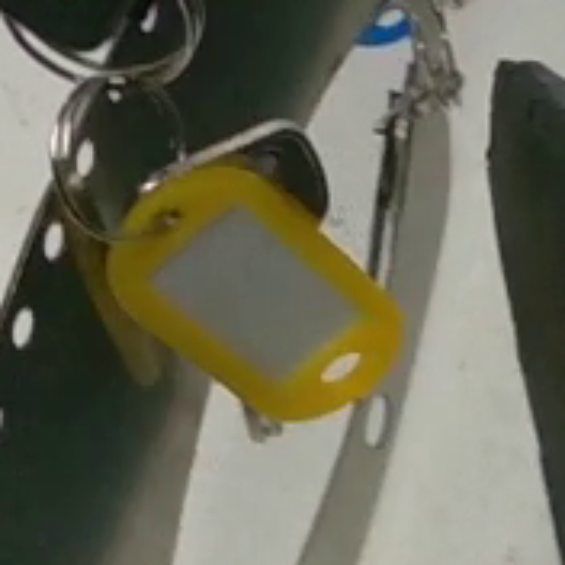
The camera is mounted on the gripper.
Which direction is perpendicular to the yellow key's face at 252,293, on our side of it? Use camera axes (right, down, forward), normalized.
(0.43, 0.39, -0.81)
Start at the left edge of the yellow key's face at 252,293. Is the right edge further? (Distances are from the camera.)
yep
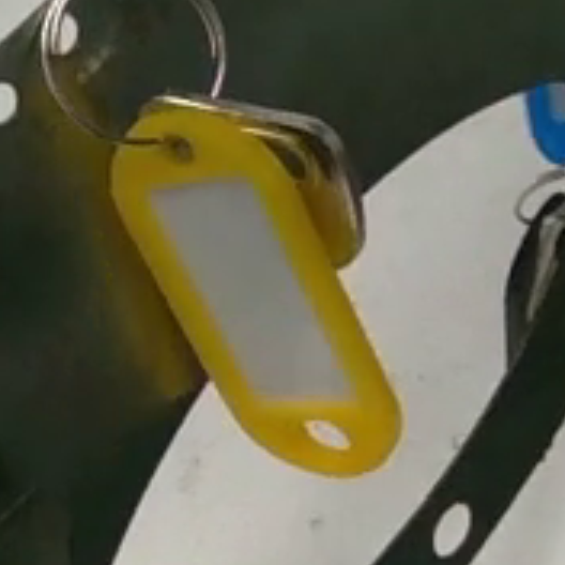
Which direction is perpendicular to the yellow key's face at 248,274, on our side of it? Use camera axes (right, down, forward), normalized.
(-0.37, 0.48, -0.80)
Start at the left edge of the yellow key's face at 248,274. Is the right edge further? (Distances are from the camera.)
nope
